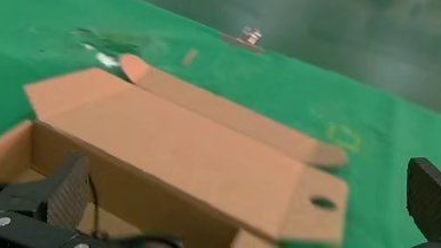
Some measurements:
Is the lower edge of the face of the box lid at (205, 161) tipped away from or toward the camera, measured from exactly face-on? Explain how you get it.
Normal (right, down, forward): [0.30, -0.89, -0.34]
Result: toward
